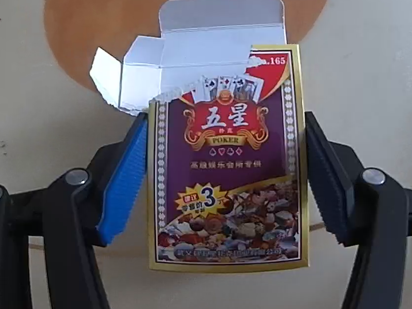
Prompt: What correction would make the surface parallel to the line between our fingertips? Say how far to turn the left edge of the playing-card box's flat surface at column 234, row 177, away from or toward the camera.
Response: Turn it toward the camera by 4 degrees.

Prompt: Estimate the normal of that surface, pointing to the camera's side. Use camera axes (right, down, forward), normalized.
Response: [-0.12, -0.03, -0.99]

